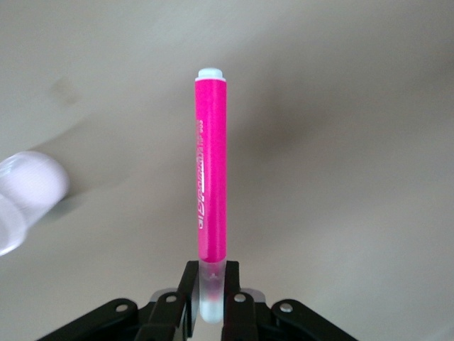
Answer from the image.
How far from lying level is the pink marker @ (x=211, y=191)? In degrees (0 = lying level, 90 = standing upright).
12 deg
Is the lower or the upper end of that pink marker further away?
the lower end
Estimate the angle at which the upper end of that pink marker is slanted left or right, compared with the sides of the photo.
1 deg left
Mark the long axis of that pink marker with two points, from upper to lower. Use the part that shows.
(x=209, y=68) and (x=213, y=322)
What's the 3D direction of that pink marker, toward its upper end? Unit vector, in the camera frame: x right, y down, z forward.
[0.00, -0.97, -0.24]
